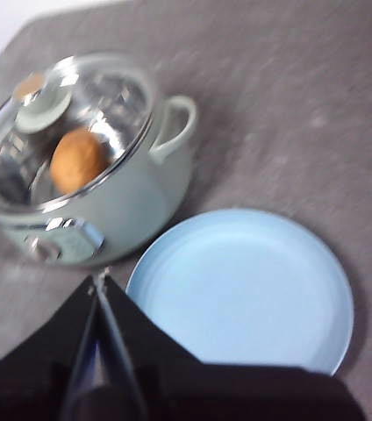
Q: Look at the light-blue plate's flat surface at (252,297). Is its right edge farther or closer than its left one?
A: Closer.
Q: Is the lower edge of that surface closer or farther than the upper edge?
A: Closer.
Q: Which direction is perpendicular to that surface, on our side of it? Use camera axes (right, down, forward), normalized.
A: x=-0.29, y=-0.54, z=-0.79
